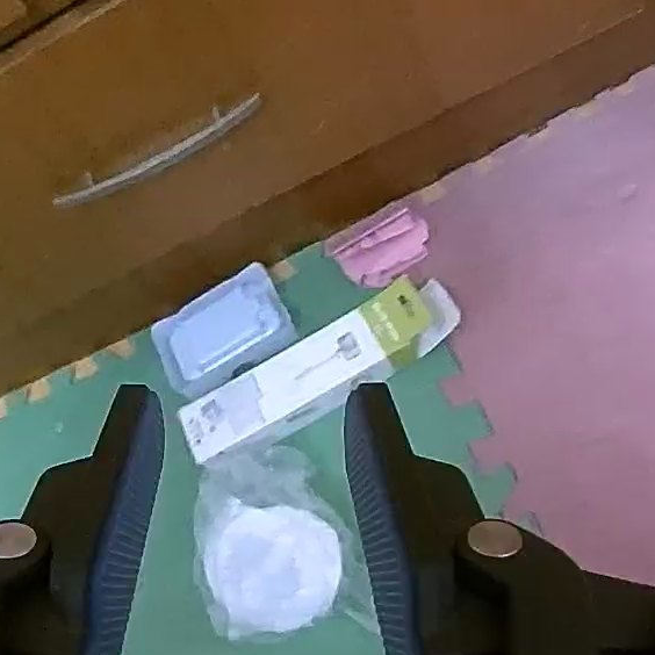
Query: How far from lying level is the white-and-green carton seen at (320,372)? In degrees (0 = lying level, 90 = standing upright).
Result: 0 degrees
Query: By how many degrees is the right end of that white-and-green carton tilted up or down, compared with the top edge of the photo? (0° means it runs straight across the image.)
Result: Up by 30 degrees
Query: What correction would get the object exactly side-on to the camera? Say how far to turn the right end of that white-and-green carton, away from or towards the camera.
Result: Turn it away from the camera by 6 degrees
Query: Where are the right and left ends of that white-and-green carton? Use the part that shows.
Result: (451,295) and (186,445)
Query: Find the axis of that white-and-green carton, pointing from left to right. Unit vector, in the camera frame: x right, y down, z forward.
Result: (0.86, -0.50, -0.06)
